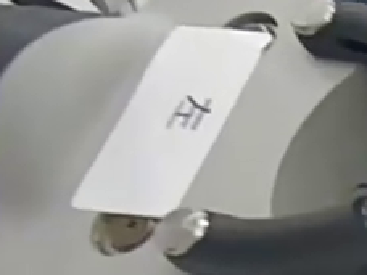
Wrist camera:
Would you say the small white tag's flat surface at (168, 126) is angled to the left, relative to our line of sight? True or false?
true
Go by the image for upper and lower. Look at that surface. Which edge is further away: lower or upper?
upper
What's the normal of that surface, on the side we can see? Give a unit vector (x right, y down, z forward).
(-0.59, -0.56, -0.58)
